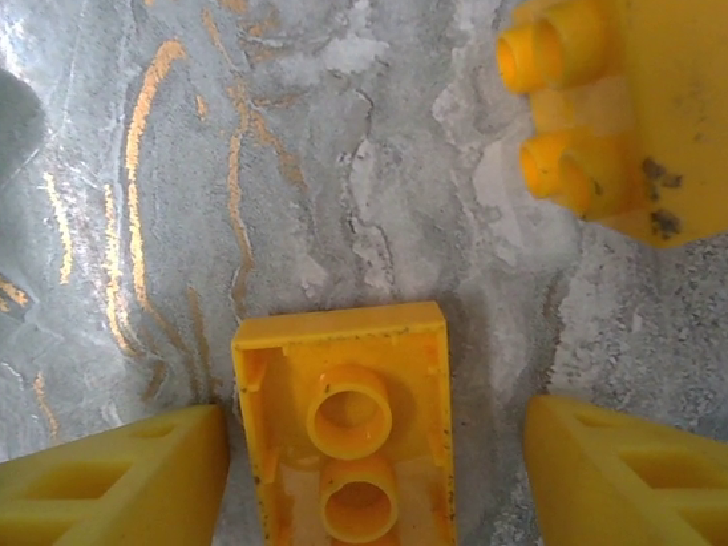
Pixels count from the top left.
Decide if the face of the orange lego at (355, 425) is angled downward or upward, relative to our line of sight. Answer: Down
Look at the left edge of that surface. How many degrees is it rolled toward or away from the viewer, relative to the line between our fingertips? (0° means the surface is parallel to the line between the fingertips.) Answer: Toward by 2 degrees
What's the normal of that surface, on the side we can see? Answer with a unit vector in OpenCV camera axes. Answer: (0.02, 0.32, -0.95)
